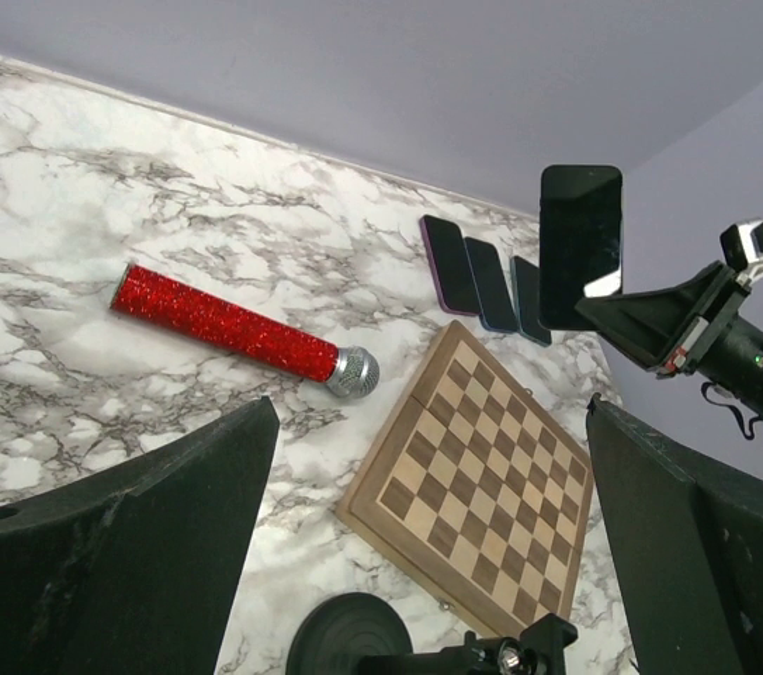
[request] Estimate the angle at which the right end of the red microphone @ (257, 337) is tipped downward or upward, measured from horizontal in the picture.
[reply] 20 degrees down
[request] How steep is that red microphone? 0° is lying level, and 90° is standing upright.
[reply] 3 degrees
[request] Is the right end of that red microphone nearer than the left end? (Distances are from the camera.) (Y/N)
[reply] N
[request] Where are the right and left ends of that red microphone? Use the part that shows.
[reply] (377, 382) and (118, 286)
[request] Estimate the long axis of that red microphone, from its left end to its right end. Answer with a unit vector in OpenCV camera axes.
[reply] [0.84, 0.35, 0.41]
